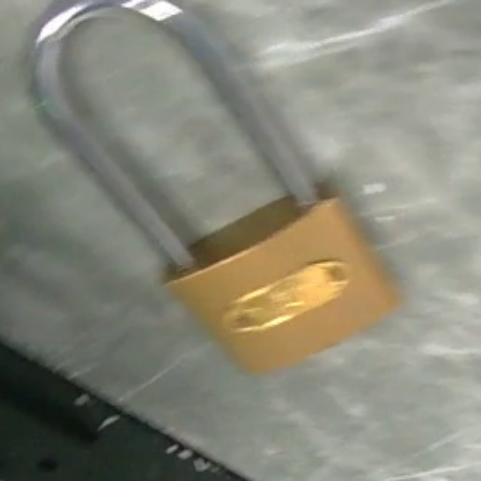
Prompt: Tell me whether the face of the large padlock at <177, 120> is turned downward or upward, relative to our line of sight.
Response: down

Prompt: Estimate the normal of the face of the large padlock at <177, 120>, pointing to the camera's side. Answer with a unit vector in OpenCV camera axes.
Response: x=0.04, y=0.55, z=-0.83

